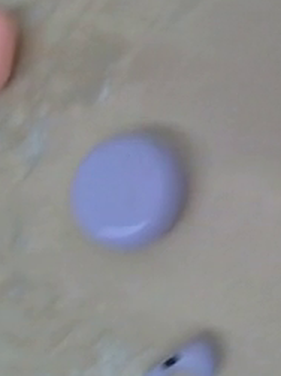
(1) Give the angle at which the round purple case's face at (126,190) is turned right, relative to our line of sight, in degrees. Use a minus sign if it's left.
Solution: -24
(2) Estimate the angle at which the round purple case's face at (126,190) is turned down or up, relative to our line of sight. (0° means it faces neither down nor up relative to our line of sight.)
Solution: Up by 14 degrees.
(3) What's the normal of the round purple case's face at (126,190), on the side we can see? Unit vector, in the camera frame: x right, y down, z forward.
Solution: x=-0.37, y=-0.22, z=-0.90
